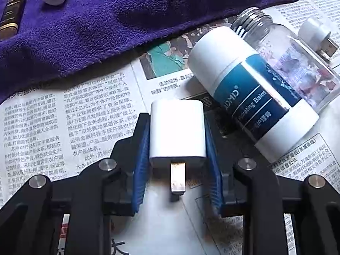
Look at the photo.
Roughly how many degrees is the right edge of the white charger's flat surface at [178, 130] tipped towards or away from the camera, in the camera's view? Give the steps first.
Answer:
Normal (right, down, forward): [0.05, -0.33, -0.94]
Result: 5° away from the camera.
